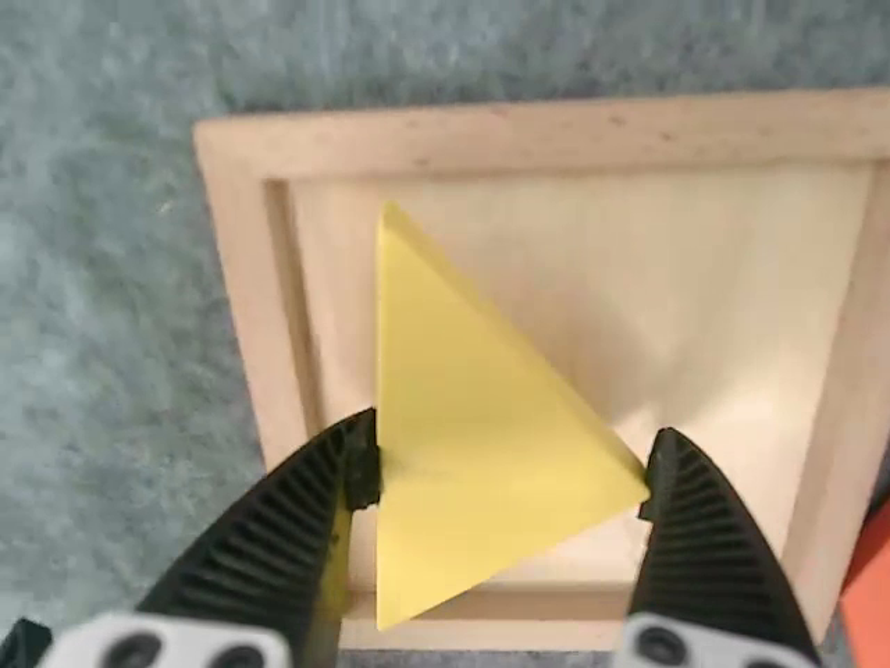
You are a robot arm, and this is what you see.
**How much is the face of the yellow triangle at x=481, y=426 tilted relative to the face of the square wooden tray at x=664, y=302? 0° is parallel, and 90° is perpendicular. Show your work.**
Normal (right, down, forward): x=-0.11, y=0.42, z=-0.90
Other normal: x=-0.05, y=0.42, z=-0.91
Result: 4 degrees.

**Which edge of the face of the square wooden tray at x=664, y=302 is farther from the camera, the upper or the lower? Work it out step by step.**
Normal (right, down, forward): x=-0.05, y=0.42, z=-0.91
Result: The lower edge.

